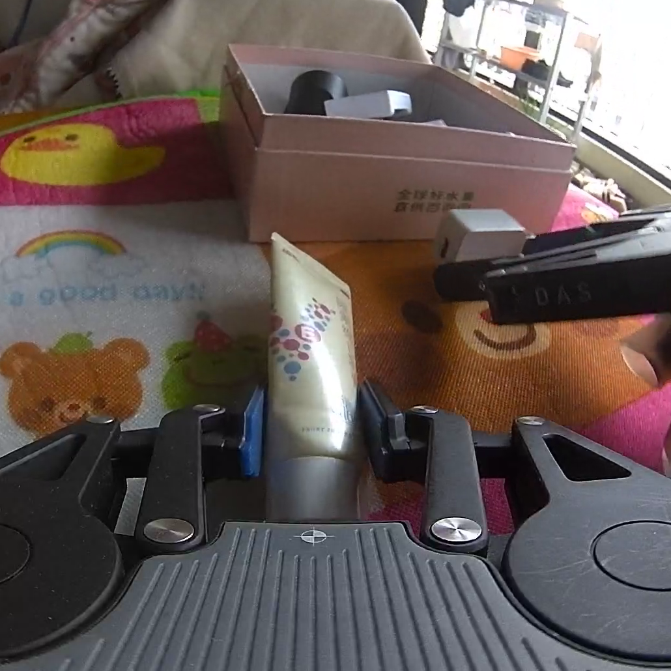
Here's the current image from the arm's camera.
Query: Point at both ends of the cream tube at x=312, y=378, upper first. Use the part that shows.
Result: x=311, y=233 and x=313, y=522
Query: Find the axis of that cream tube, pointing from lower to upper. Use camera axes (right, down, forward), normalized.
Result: (-0.04, -0.75, 0.66)
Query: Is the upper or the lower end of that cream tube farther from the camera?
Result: The upper end.
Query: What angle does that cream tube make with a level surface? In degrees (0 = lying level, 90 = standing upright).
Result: 6 deg.
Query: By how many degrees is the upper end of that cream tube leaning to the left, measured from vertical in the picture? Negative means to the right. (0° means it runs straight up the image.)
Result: 0
